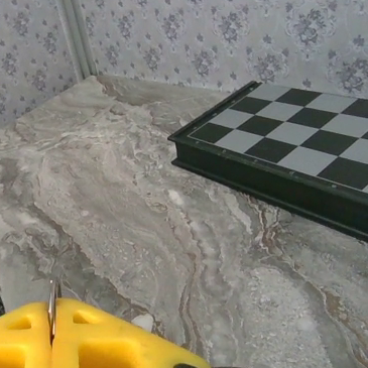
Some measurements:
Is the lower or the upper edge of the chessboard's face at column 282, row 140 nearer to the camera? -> lower
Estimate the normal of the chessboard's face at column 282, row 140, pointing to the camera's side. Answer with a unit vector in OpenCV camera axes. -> x=-0.10, y=-0.79, z=-0.61
